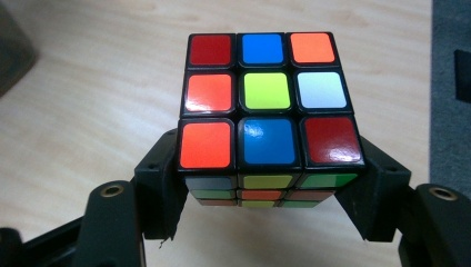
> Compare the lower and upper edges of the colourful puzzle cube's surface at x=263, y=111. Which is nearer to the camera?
Lower
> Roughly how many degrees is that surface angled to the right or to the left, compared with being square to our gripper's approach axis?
1 degree left
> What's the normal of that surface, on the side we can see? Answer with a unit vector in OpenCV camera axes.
x=-0.01, y=-0.40, z=-0.92
